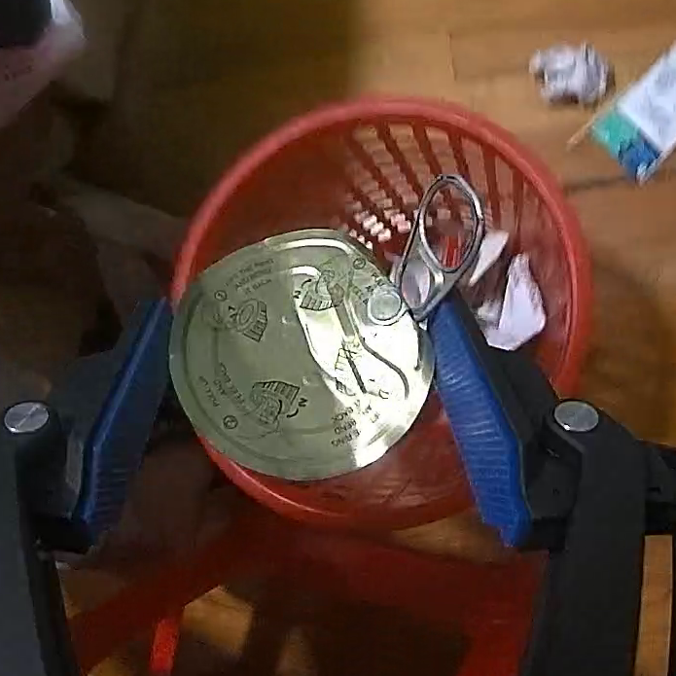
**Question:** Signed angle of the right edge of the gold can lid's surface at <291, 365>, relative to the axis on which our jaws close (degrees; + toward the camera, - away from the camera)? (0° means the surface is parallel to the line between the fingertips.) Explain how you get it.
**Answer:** Normal (right, down, forward): [-0.05, -0.24, -0.97]
Line between the fingertips: [1.00, -0.01, 0.07]
Result: 7

